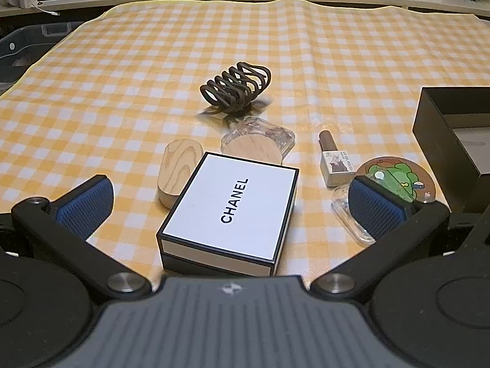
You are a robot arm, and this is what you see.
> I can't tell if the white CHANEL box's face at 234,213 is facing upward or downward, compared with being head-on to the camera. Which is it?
up
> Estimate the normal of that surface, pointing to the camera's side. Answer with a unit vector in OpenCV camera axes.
(0.01, -0.72, -0.69)
